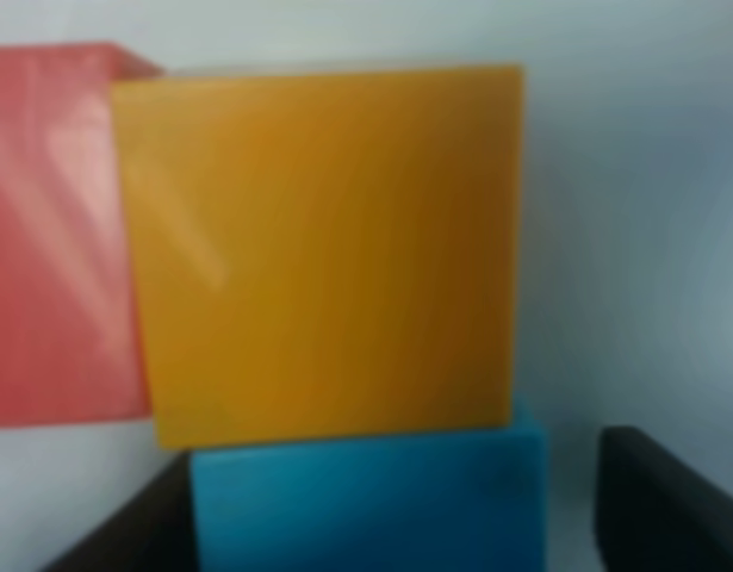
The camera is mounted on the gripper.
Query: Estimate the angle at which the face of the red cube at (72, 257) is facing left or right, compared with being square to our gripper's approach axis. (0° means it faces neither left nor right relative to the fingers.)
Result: right by 5 degrees
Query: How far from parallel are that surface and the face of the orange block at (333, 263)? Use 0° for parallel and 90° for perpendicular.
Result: 3 degrees
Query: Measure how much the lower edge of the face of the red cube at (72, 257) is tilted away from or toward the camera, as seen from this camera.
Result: away by 6 degrees
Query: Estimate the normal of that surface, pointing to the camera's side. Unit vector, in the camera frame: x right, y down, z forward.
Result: [0.08, 0.13, -0.99]
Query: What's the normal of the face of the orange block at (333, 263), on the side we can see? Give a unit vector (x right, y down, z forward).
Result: [0.04, 0.17, -0.98]
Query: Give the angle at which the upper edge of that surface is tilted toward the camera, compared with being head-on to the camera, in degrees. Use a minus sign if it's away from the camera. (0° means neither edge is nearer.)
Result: 8
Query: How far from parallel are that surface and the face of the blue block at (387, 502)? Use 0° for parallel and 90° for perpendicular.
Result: 1 degree
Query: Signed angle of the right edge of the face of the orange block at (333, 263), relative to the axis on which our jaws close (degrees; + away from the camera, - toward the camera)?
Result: 3
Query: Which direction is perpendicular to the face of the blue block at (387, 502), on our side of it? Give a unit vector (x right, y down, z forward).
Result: [0.03, 0.16, -0.99]
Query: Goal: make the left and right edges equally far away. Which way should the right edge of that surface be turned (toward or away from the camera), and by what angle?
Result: turn it toward the camera by 4 degrees
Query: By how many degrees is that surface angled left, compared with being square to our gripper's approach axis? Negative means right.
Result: -3
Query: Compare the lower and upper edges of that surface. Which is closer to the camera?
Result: upper
